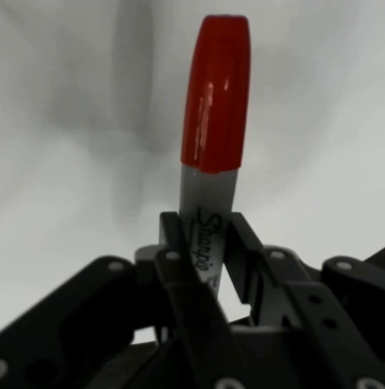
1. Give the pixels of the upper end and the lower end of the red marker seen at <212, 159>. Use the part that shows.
<226, 15> and <199, 291>
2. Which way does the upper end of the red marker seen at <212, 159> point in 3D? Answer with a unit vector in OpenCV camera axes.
(0.08, -0.93, -0.36)
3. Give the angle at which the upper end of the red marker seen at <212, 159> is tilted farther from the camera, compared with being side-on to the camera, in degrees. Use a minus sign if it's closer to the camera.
-18
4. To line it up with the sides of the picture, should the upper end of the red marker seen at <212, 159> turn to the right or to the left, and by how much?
Turn it 6 degrees left.
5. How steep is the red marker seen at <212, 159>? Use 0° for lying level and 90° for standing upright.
13 degrees.
